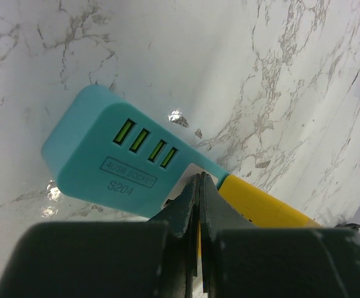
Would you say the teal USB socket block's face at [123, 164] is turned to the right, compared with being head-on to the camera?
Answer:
Yes.
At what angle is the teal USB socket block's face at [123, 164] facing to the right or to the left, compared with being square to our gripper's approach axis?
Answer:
41 deg to the right.
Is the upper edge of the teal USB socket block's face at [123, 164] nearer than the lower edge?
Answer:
Yes.
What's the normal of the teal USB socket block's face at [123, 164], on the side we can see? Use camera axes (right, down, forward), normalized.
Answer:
x=0.56, y=0.38, z=-0.73
